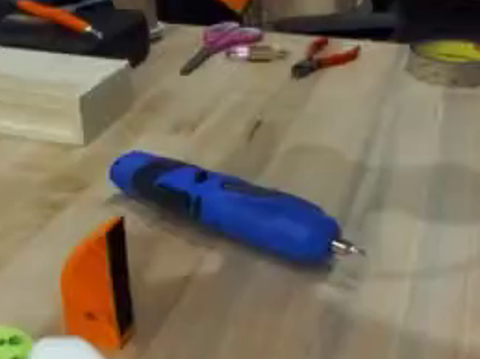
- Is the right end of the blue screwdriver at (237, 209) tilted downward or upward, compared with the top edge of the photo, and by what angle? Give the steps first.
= Ends: right (362, 256); left (112, 163)
Result: 20 degrees downward
